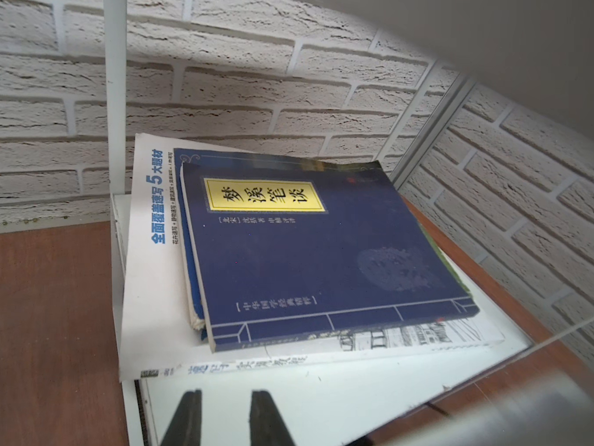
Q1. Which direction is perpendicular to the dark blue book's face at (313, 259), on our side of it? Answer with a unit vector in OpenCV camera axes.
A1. [0.38, -0.65, -0.66]

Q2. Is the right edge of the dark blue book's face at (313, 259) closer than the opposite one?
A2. Nope.

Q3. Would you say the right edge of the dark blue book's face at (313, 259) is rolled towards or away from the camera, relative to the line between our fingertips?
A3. Away from the camera.

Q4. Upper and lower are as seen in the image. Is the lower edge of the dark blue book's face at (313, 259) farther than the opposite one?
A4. Nope.

